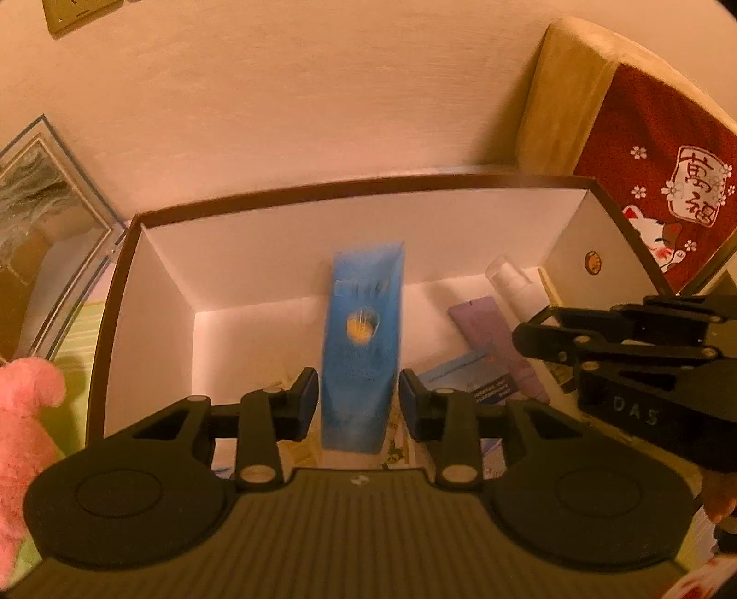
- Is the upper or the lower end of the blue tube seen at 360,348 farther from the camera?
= the upper end
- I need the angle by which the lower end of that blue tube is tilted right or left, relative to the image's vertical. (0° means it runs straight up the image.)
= 5 degrees left
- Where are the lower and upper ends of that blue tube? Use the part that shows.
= 351,453 and 369,242
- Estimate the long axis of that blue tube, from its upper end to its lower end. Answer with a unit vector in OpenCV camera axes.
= (-0.06, 0.83, -0.56)
